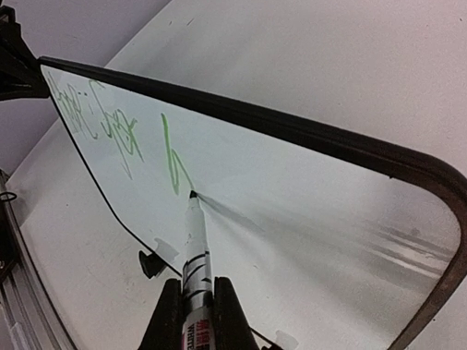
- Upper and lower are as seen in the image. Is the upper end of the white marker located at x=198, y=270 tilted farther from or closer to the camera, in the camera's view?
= Farther from the camera.
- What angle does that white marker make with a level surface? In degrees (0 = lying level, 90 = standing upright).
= 27 deg.
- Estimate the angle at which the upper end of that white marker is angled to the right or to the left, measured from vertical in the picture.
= 1 deg to the left.
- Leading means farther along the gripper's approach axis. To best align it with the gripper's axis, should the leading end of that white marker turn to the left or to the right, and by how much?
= Turn it 1 deg to the right.
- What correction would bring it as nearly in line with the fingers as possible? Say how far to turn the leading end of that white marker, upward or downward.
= Turn it 9 deg upward.
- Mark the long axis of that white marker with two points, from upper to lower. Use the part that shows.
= x=197, y=191 and x=199, y=349
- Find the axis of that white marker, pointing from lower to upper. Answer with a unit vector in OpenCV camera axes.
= (-0.11, -0.43, 0.90)
